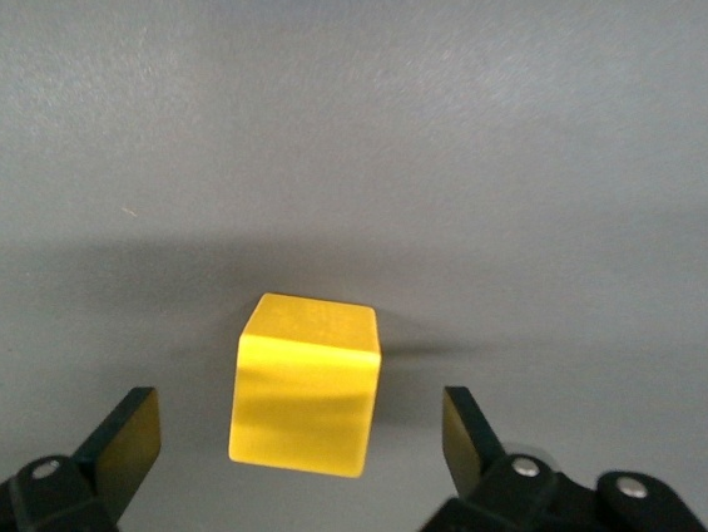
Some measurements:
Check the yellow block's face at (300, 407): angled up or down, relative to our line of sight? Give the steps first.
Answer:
Normal (right, down, forward): (0.05, 0.25, -0.97)
Result: down
